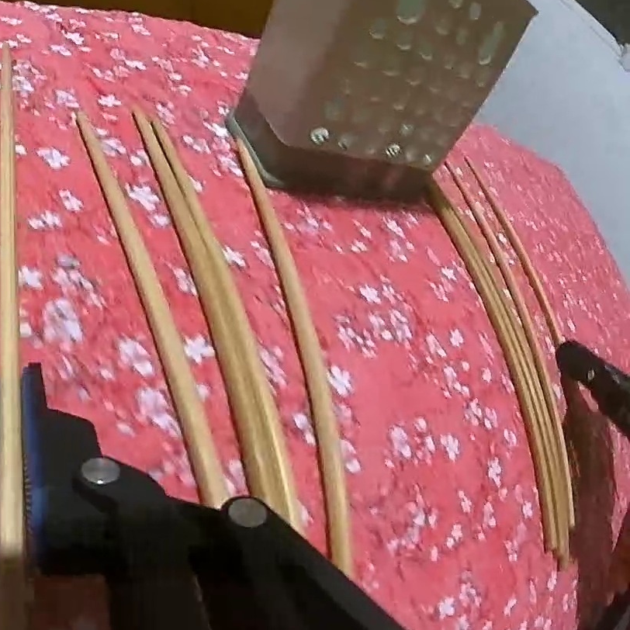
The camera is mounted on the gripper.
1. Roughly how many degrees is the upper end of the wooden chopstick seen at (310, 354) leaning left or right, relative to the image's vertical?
left by 13°
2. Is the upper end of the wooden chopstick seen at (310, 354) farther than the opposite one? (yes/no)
yes
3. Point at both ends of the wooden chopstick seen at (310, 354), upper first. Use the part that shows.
(236, 137) and (342, 578)
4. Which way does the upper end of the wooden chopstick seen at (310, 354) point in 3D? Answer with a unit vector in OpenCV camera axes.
(-0.28, -0.86, 0.43)
